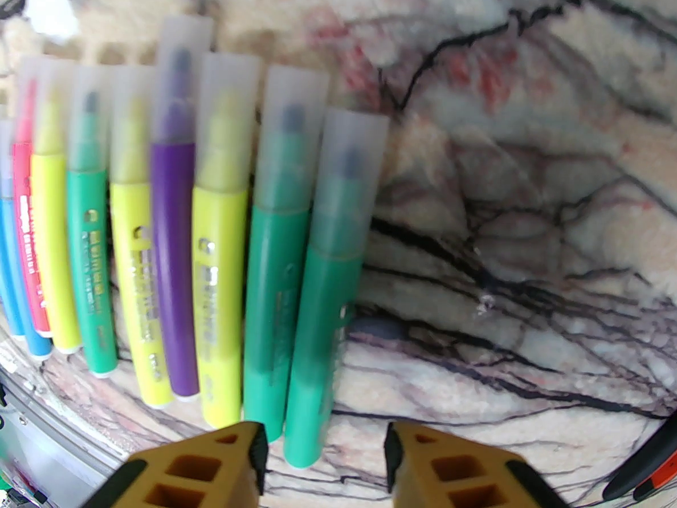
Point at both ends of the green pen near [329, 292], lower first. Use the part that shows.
[297, 467] and [359, 111]
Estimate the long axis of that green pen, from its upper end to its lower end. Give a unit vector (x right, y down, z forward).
x=-0.16, y=0.91, z=0.38
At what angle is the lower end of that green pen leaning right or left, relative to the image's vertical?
10 deg left.
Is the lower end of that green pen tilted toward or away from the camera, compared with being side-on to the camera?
Away from the camera.
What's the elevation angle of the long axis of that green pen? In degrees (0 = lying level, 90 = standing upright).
2 deg.
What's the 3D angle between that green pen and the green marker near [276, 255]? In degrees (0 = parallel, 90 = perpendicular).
1 deg.
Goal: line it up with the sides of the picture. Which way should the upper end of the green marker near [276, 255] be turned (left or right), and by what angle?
Turn it 7 deg left.
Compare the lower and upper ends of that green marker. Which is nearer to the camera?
The upper end.
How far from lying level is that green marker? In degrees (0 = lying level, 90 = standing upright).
3 deg.
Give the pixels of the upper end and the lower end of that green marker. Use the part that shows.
[302, 68] and [259, 439]
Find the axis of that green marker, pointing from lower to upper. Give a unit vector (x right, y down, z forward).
x=0.16, y=-0.92, z=-0.36
